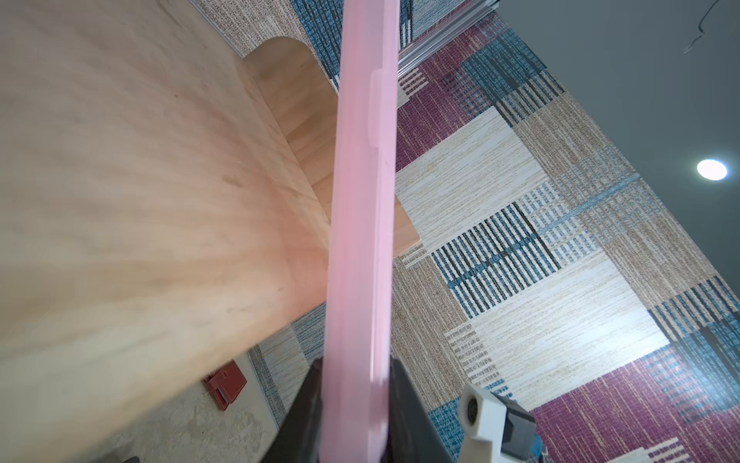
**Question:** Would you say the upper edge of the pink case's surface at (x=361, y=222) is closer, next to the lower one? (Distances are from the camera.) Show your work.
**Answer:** Normal (right, down, forward): (-0.07, -0.16, -0.98)
Result: No.

